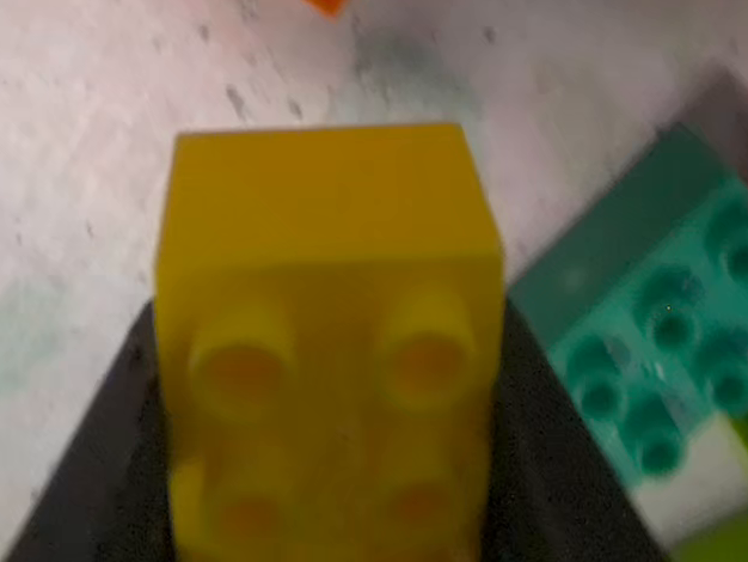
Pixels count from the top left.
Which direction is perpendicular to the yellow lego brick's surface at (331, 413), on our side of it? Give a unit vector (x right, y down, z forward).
x=0.13, y=0.60, z=-0.79
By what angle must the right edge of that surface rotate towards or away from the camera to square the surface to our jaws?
Turn it towards the camera by 4 degrees
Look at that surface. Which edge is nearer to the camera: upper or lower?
The upper edge
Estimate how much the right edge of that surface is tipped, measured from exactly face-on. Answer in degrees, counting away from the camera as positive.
7
